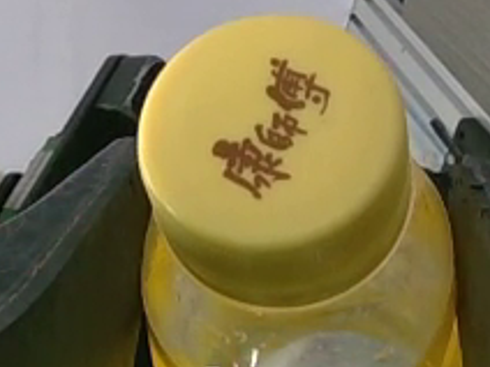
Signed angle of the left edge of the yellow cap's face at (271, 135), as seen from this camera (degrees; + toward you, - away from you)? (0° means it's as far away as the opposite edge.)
-5
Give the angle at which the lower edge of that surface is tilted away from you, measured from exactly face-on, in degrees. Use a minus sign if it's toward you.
-30
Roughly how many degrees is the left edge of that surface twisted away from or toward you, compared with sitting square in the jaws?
3 degrees away from me
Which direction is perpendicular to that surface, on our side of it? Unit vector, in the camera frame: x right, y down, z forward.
[-0.11, -0.46, -0.88]
